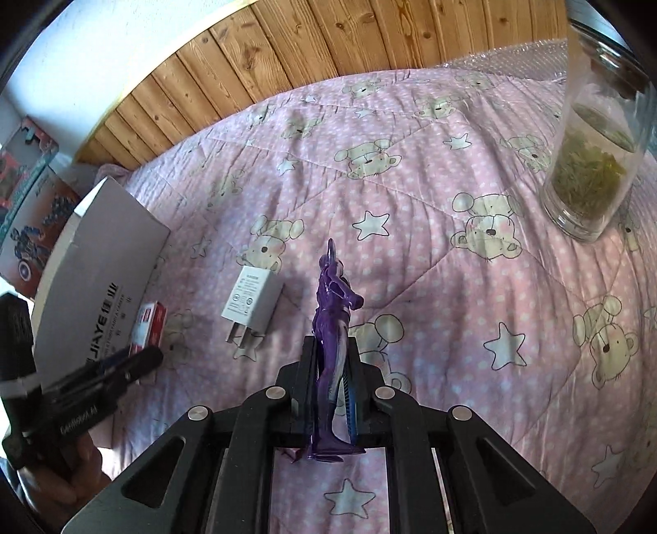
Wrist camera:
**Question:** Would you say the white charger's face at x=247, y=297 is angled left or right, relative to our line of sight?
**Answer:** left

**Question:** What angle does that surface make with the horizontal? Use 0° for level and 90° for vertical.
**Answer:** 1°

